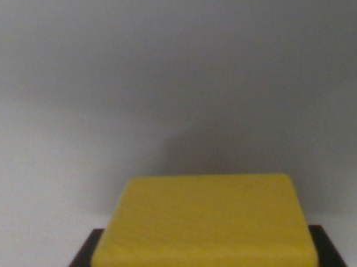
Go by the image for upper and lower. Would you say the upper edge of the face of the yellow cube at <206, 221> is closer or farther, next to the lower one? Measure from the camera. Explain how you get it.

Normal (right, down, forward): x=-0.03, y=-0.93, z=-0.35
Result: farther

